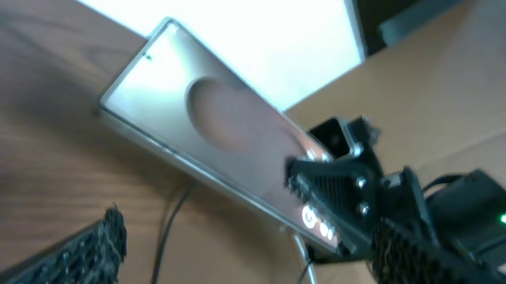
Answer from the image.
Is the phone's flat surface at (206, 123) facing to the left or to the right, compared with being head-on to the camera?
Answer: To the right
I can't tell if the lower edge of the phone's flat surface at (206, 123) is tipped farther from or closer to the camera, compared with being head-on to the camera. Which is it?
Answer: Closer to the camera
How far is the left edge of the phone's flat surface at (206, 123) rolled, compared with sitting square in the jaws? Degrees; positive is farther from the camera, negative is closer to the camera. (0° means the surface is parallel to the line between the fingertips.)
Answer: -43
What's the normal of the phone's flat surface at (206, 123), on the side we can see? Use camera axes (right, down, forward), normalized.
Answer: [0.68, -0.29, -0.67]
